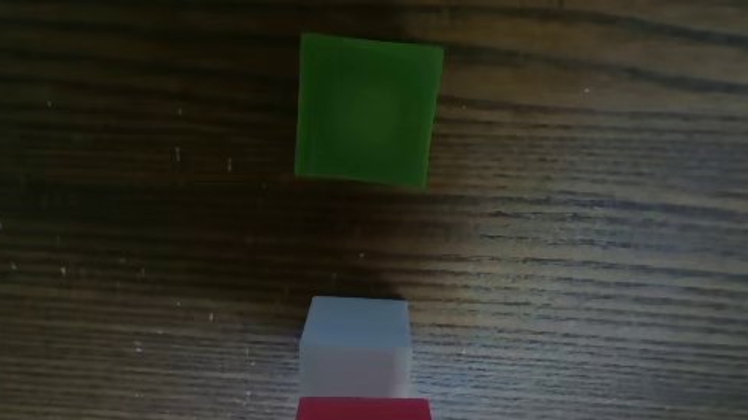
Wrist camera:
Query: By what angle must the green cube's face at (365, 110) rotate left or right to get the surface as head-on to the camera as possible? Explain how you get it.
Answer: Normal (right, down, forward): x=0.01, y=0.24, z=-0.97
Result: 0°
